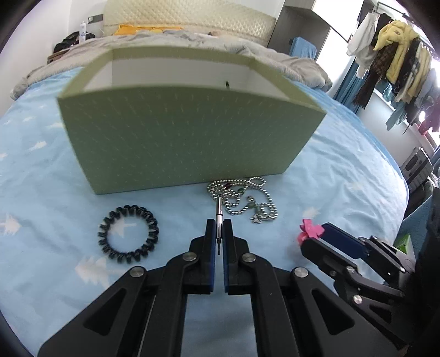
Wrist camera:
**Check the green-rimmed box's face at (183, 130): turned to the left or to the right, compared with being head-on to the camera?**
right

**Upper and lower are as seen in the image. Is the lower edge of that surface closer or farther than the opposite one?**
farther

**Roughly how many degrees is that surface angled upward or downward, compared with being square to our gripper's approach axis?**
down by 42°

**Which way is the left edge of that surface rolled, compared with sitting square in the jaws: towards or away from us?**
towards

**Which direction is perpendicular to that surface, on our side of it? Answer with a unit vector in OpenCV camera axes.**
[0.31, 0.79, -0.52]

